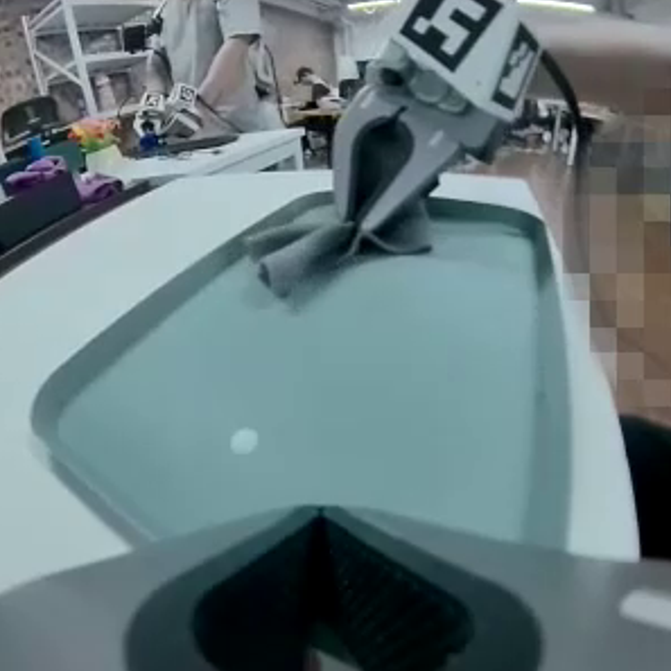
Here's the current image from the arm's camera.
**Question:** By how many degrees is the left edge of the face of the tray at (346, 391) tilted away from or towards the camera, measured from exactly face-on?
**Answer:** away by 1°

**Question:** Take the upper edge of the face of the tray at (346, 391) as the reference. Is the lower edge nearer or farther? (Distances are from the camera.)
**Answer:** nearer

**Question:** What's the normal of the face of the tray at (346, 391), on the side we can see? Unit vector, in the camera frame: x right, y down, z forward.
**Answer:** x=-0.05, y=-0.76, z=-0.64

